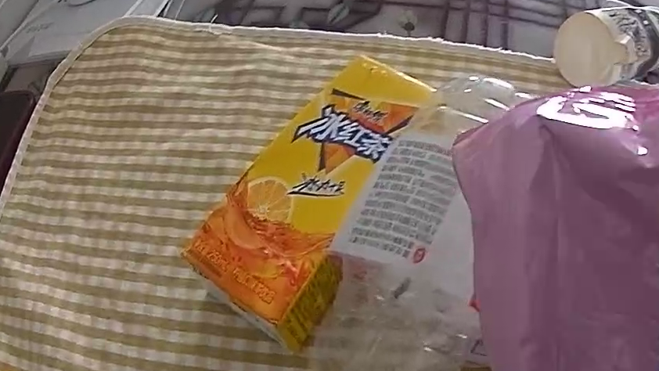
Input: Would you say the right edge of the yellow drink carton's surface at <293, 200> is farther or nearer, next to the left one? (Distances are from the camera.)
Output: Nearer
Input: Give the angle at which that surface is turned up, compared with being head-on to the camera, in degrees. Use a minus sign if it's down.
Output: 32
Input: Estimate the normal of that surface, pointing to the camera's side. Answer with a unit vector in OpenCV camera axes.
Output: x=-0.11, y=-0.55, z=-0.83
